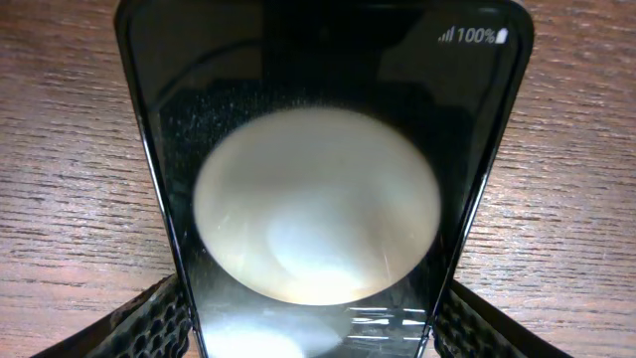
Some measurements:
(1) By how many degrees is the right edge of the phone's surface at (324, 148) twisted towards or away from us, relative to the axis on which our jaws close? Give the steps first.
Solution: Normal (right, down, forward): x=-0.01, y=0.44, z=-0.90
Line between the fingertips: x=1.00, y=0.01, z=0.00
Result: 0°
